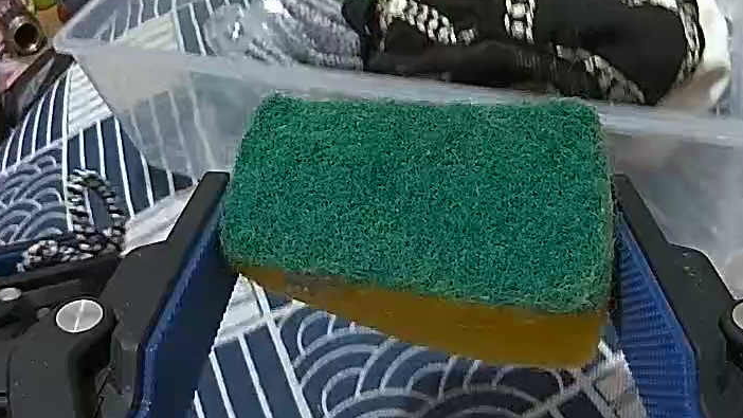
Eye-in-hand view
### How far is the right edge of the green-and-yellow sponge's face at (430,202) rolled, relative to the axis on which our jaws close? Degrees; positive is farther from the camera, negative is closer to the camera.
-7

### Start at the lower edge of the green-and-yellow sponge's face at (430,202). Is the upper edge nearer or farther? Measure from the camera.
farther

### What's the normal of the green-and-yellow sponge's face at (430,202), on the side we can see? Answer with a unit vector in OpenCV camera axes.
[-0.17, -0.40, -0.90]

